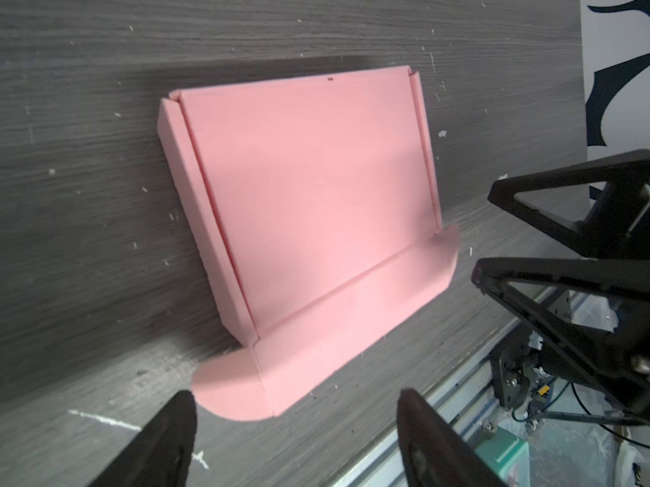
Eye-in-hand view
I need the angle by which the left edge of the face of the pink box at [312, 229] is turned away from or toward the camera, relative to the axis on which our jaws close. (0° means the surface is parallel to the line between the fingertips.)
30° toward
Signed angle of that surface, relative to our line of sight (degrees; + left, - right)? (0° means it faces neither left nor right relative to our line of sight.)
-35
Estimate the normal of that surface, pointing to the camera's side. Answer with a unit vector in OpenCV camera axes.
[0.60, 0.02, -0.80]
